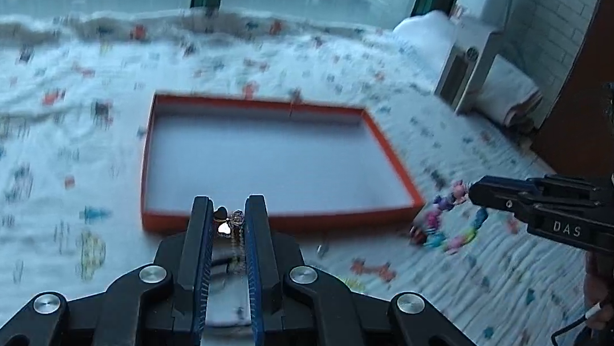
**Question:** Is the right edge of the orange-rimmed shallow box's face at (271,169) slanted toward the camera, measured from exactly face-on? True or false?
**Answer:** False

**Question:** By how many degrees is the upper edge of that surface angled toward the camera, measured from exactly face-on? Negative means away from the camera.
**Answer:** -46

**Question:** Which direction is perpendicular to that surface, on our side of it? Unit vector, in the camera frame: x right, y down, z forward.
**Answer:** (0.28, -0.70, -0.66)

